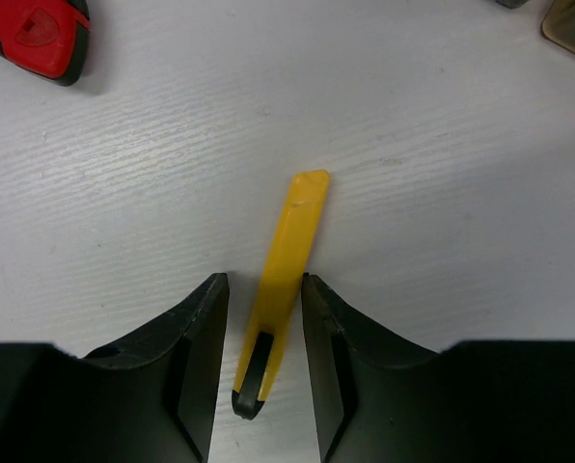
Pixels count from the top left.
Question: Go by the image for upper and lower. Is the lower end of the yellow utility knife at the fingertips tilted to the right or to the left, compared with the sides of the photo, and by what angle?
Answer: 15 degrees to the left

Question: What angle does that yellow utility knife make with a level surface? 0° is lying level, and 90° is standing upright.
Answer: 2 degrees

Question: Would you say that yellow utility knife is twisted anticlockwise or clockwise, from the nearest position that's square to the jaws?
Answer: clockwise

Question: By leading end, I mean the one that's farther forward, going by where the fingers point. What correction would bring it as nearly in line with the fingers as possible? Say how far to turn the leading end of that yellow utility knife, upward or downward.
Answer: turn it 45 degrees downward

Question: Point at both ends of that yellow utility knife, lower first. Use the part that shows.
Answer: (243,417) and (312,167)

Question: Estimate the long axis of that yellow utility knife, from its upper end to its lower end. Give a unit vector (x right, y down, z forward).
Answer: [-0.26, 0.96, 0.06]

